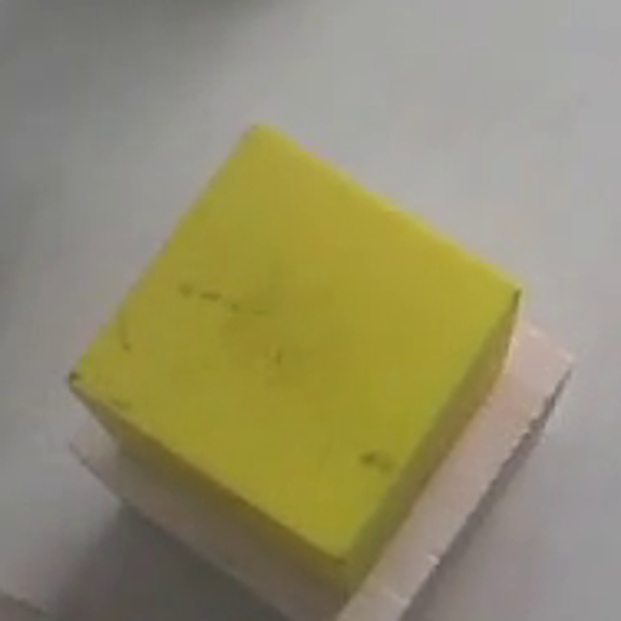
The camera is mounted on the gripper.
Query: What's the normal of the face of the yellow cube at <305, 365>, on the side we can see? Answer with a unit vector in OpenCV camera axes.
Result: x=-0.07, y=-0.27, z=-0.96
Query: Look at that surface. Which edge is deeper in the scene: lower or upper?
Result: the upper edge
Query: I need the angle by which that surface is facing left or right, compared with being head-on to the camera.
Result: left by 4°
